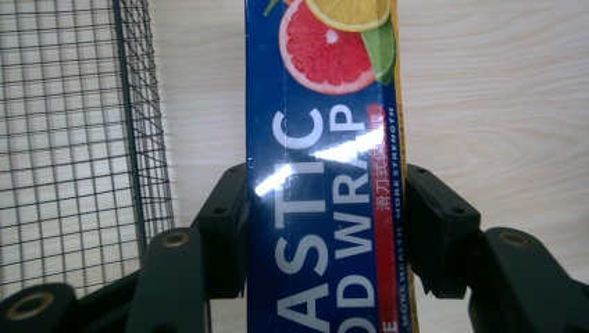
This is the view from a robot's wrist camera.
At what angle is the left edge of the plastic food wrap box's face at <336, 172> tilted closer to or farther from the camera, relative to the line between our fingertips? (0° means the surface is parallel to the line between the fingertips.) 1° farther
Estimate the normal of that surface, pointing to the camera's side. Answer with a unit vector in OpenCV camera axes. x=-0.01, y=-0.16, z=-0.99
